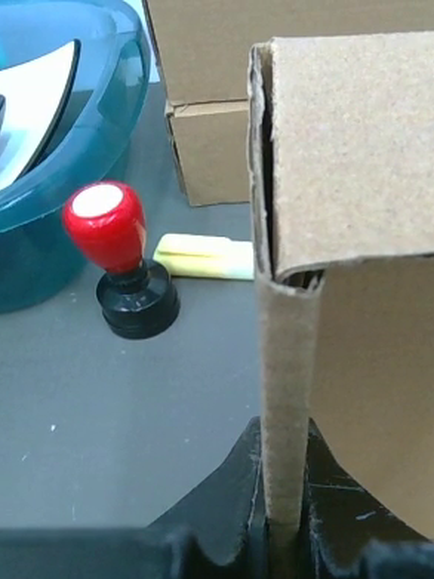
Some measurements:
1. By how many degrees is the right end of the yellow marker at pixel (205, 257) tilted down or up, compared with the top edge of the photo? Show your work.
Ends: right (254, 264); left (155, 250)
Result: 8° down
